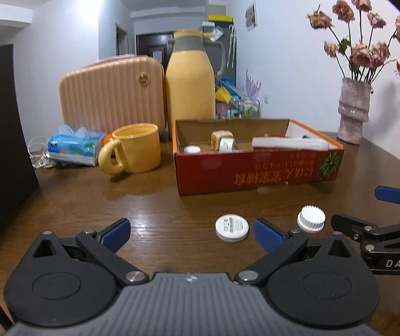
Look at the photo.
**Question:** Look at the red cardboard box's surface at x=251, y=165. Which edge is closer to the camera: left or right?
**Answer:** Left.

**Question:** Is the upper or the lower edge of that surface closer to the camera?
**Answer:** Upper.

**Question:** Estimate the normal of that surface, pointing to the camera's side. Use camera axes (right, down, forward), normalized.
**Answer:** x=0.13, y=0.50, z=-0.86

